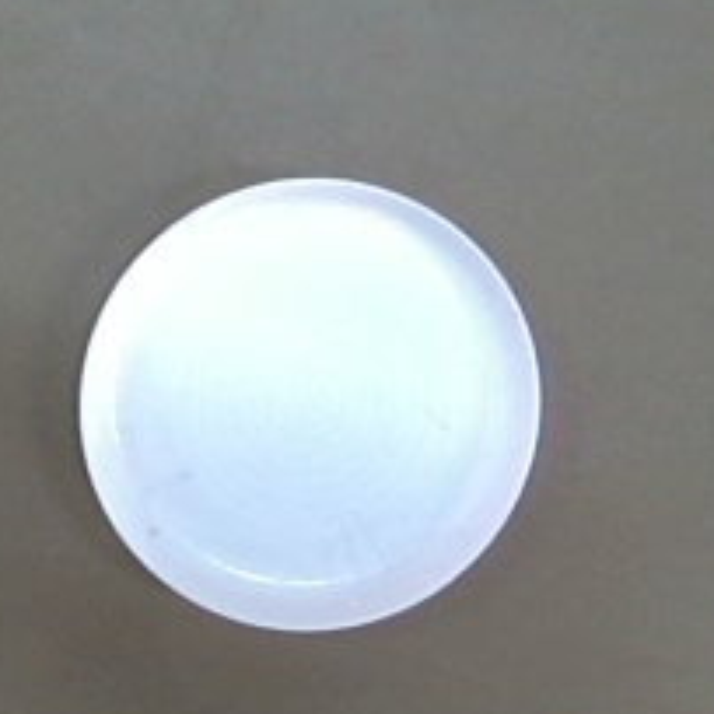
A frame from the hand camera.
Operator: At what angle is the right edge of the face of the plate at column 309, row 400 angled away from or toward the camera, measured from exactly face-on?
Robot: 5 degrees away.
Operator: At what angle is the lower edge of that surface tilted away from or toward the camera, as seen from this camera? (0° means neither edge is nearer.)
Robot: 10 degrees away.
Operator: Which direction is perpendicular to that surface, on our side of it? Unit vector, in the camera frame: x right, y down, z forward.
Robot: x=0.12, y=0.14, z=-0.98
